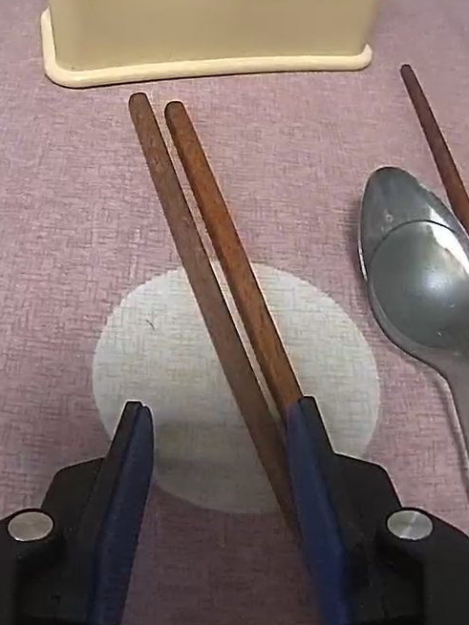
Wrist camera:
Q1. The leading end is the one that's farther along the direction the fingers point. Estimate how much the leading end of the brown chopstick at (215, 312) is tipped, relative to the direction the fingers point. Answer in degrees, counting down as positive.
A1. -41

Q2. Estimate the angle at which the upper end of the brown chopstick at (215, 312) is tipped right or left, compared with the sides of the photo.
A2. 21 degrees left

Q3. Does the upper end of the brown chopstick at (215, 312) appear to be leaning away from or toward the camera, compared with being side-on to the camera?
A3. away from the camera

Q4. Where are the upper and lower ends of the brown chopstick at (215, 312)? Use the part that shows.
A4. (132, 94) and (300, 529)

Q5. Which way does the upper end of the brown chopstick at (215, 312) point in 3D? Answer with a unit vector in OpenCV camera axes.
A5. [-0.33, -0.83, 0.45]

